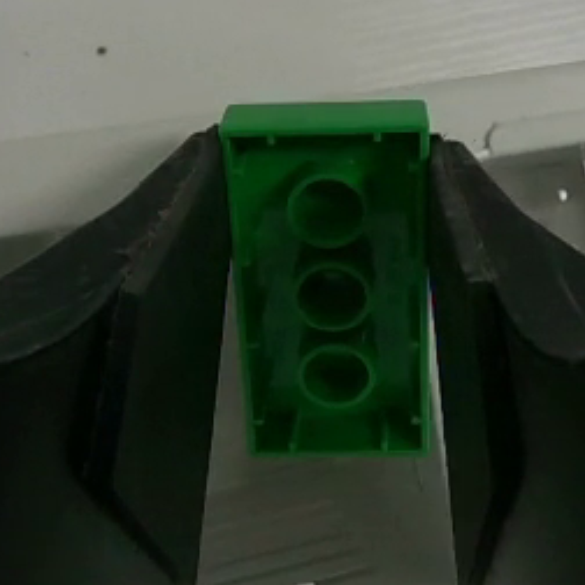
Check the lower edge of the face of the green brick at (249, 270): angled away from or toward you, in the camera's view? Away
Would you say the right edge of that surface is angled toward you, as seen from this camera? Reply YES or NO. YES
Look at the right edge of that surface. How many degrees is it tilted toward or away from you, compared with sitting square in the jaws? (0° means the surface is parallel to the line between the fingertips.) Toward by 2 degrees
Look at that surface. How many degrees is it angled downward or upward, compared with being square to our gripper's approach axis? Up by 36 degrees
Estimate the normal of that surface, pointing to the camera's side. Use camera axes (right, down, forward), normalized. (-0.10, 0.48, -0.87)
